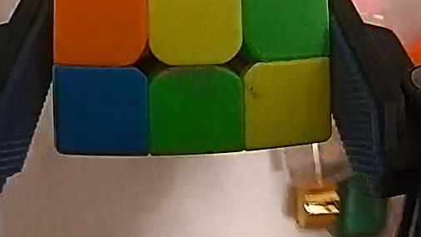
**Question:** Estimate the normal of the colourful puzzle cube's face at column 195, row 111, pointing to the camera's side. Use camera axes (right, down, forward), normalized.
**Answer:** (0.10, 0.18, -0.98)

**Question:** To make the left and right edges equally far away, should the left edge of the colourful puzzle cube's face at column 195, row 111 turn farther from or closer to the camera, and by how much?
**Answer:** turn it 4° farther from the camera

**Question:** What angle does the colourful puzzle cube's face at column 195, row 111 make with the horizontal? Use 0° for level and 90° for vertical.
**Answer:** 6°

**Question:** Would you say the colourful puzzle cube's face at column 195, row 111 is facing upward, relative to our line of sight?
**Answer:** no

